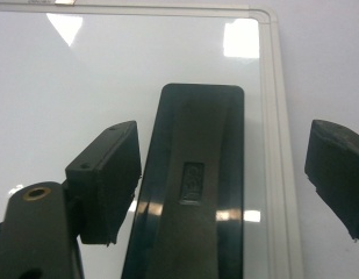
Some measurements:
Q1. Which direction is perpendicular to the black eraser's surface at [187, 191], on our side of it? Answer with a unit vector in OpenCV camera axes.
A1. x=-0.11, y=-0.52, z=-0.85

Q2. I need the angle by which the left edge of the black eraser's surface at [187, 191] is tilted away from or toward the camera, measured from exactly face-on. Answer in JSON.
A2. {"direction": "away", "degrees": 5}

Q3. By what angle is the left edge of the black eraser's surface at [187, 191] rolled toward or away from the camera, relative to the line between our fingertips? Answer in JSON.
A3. {"direction": "away", "degrees": 2}

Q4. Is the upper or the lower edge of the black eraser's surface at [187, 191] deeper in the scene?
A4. upper

